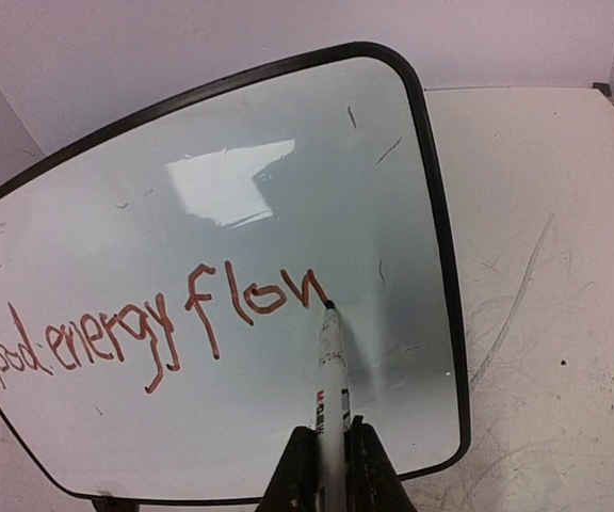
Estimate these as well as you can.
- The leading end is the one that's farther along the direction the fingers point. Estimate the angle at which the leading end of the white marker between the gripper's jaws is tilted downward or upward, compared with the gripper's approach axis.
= Down by 7 deg.
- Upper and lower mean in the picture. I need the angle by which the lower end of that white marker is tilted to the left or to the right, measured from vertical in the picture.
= 0 deg.
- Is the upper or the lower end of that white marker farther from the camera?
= Upper.
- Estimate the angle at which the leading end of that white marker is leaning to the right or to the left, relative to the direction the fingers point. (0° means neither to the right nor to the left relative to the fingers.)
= 0 deg.
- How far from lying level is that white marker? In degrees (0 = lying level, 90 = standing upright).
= 31 deg.
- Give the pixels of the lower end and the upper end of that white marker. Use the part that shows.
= (332, 511) and (332, 301)
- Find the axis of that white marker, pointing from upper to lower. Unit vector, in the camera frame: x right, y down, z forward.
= (-0.07, 0.33, -0.94)
